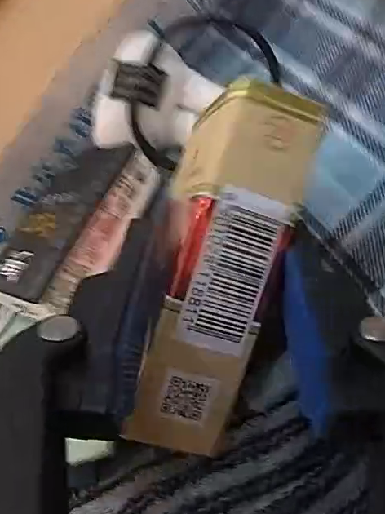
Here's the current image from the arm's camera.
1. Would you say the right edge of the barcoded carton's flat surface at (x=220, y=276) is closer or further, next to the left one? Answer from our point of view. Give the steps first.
Normal (right, down, forward): x=0.09, y=0.11, z=-0.99
Result: further
